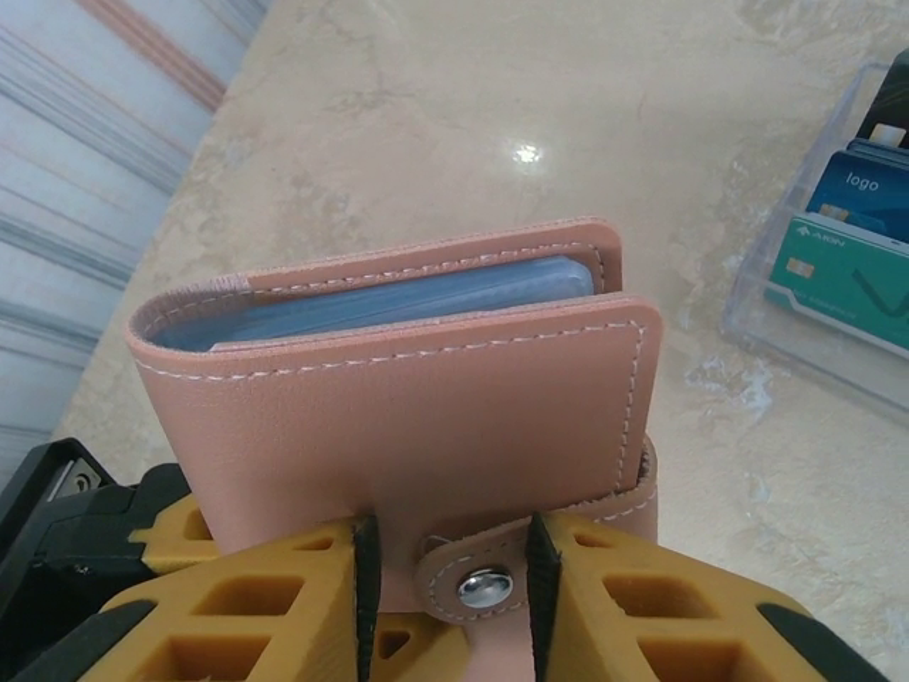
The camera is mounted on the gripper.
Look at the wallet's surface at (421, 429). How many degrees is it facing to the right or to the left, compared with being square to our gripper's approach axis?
Right by 4°.
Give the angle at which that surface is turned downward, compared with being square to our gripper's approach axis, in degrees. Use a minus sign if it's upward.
6
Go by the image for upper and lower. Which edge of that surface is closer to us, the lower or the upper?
Upper.
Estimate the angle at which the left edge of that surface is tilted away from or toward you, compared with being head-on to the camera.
Toward by 1°.
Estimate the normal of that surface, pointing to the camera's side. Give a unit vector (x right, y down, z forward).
x=0.07, y=0.55, z=-0.83
